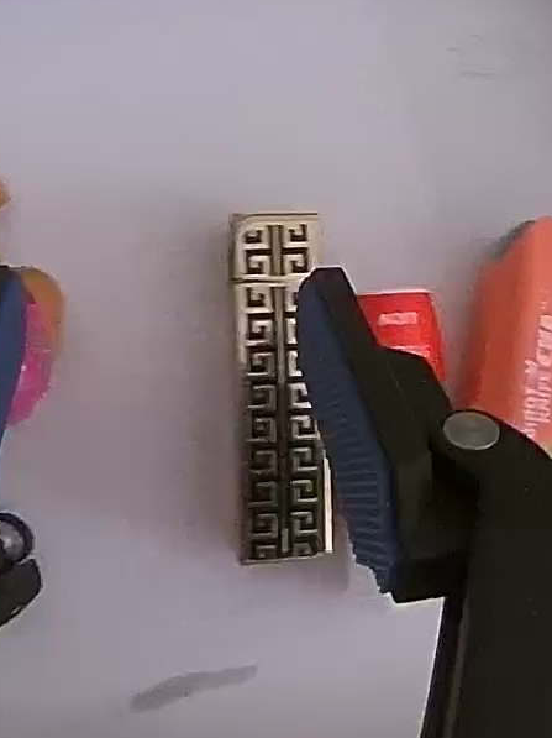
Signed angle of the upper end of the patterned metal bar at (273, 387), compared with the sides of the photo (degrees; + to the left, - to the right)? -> 5
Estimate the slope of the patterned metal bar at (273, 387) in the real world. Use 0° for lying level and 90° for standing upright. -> 0°
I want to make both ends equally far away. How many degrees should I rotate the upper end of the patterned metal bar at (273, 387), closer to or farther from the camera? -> turn it 1° closer to the camera
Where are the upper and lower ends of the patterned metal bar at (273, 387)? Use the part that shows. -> (255, 211) and (287, 561)
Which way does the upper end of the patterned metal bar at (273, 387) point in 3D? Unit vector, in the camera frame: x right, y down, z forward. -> [-0.11, -0.99, 0.04]
